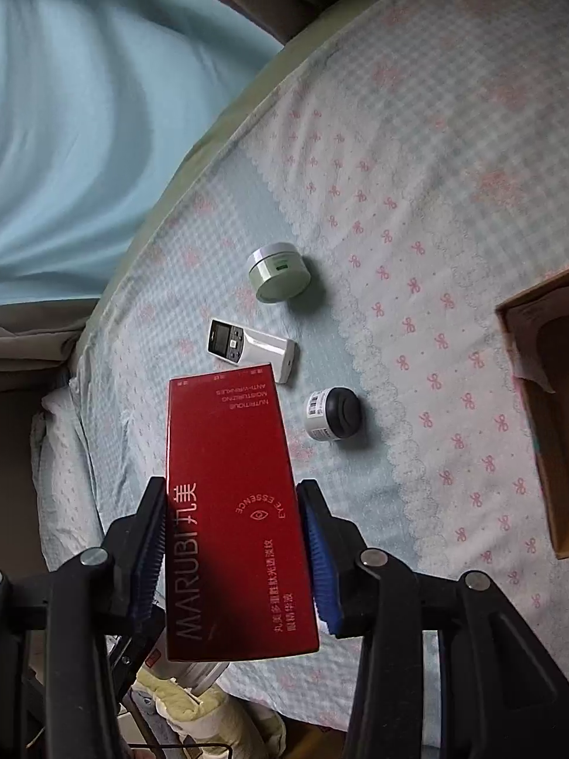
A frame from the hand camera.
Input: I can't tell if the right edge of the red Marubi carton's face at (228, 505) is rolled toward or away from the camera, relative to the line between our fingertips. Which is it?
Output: Toward
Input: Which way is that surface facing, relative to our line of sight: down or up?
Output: Up
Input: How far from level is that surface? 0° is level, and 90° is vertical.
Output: 55°
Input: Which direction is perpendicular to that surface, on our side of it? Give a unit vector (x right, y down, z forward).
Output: (-0.03, -0.64, -0.77)
